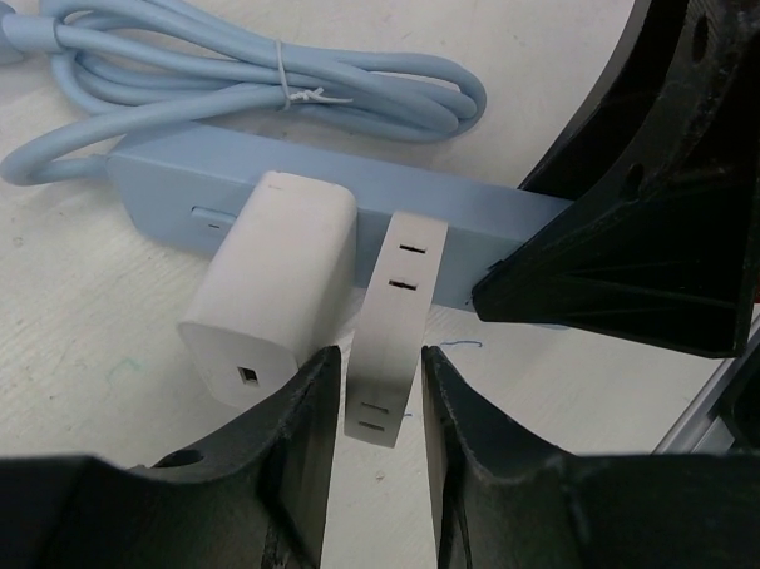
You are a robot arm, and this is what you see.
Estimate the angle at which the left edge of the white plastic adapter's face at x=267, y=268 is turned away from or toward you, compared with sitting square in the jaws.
8° toward.

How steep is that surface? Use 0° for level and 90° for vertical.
34°.

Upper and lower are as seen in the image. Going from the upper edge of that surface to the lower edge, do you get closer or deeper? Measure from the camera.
Closer.

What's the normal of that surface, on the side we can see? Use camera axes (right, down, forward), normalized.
[0.10, -0.55, -0.83]

